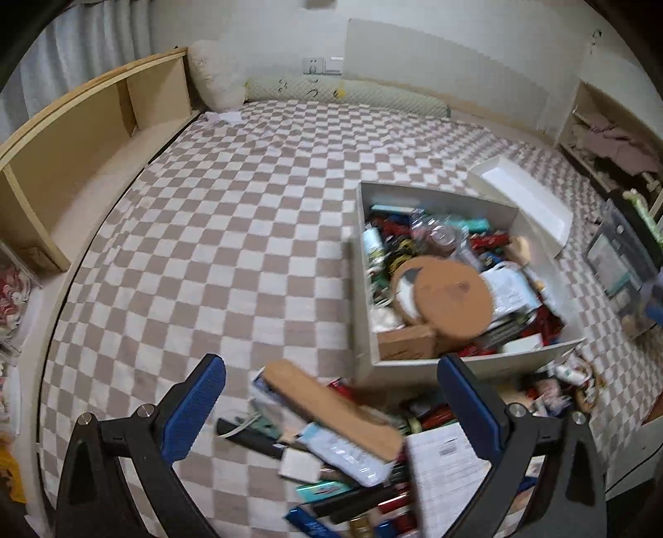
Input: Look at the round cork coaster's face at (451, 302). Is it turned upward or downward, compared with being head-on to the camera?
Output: upward
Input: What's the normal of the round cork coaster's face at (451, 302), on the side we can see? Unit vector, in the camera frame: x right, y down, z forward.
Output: [-0.03, -0.60, -0.80]
